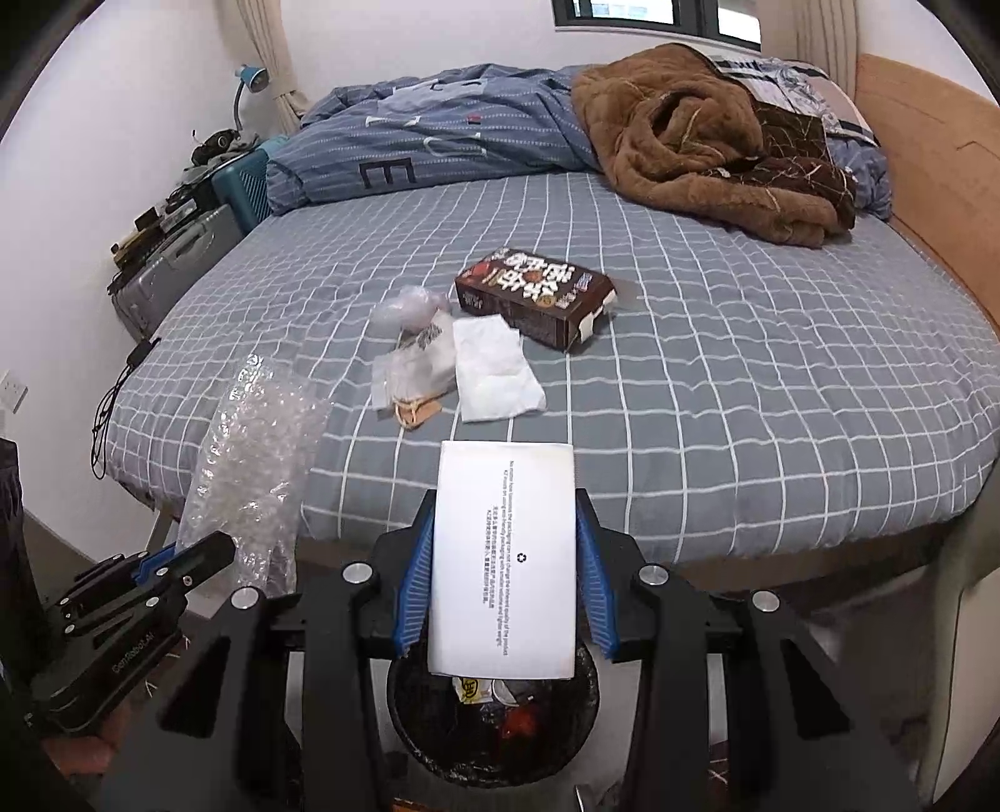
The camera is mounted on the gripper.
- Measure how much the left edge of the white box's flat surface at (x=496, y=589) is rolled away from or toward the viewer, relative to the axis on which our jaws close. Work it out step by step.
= Normal (right, down, forward): [-0.03, -0.48, -0.88]
Line between the fingertips: [1.00, 0.00, -0.02]
Result: 1° away
